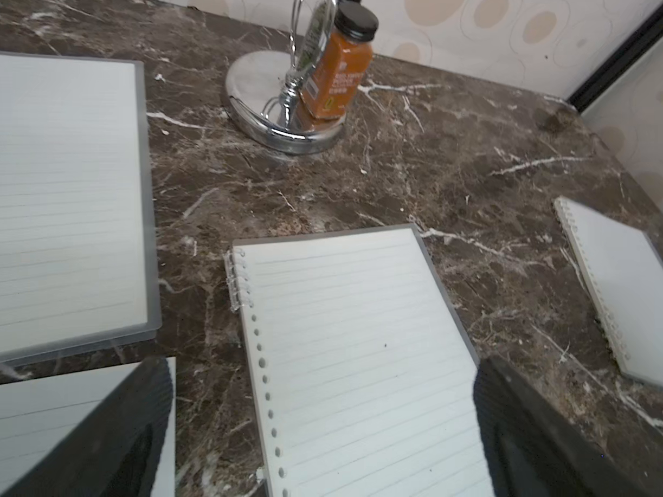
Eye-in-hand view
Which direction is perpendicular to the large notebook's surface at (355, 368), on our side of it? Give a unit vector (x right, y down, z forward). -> x=0.36, y=-0.47, z=-0.81
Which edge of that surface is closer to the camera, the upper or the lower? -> the lower edge
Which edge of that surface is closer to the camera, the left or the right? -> the left edge
